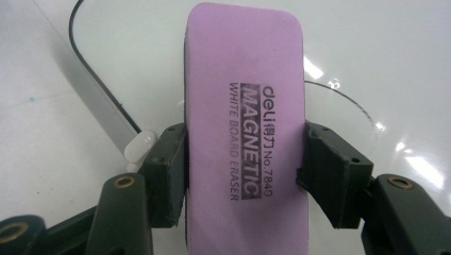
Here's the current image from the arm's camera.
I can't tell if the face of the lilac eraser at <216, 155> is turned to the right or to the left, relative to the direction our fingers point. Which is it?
Right

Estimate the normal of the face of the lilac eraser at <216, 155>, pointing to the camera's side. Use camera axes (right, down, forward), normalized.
x=0.16, y=-0.05, z=-0.99

